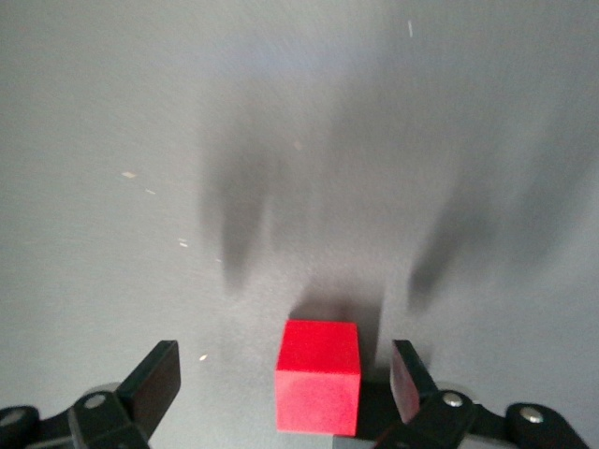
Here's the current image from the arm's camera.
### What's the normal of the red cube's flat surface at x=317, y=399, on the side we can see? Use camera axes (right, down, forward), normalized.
(-0.11, 0.27, -0.96)

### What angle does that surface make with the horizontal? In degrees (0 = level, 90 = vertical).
2°

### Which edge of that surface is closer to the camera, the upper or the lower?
The upper edge

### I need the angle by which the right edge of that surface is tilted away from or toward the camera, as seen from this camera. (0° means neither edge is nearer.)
6° toward the camera

